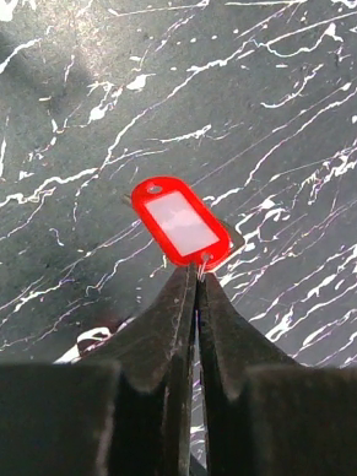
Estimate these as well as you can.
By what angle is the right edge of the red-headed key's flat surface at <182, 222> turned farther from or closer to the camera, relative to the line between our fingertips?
Closer to the camera by 3°
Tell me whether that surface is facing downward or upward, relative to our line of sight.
Upward
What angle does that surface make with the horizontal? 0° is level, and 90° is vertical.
77°
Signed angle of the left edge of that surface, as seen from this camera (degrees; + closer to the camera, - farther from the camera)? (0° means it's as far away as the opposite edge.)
-6
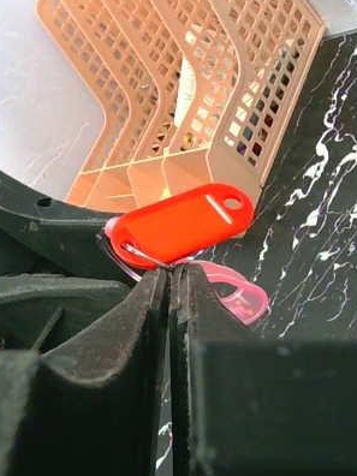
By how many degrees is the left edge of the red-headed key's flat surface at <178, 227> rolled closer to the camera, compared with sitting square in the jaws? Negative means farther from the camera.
-4
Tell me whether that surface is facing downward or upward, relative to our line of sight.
Upward
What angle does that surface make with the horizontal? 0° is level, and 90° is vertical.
45°
